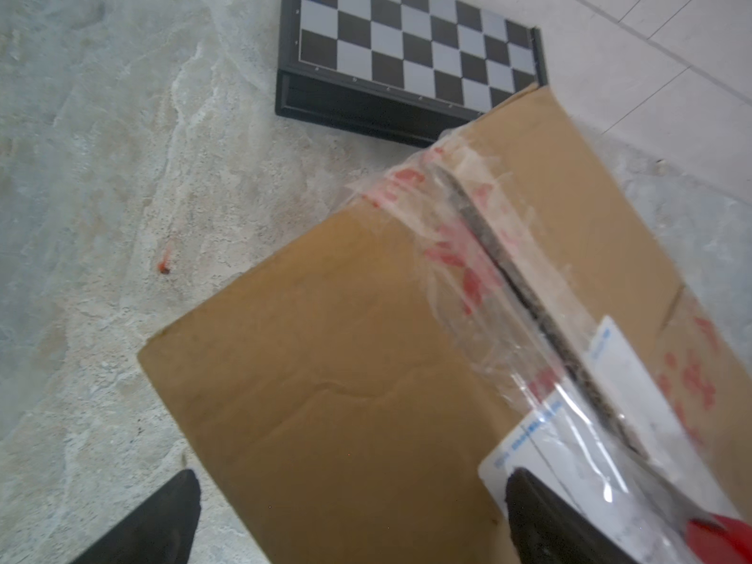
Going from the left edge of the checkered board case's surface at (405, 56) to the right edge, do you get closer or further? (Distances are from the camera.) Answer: further
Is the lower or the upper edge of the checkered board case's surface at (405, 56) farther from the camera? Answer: upper
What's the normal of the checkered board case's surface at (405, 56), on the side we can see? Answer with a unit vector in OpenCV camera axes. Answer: x=0.35, y=-0.27, z=-0.89
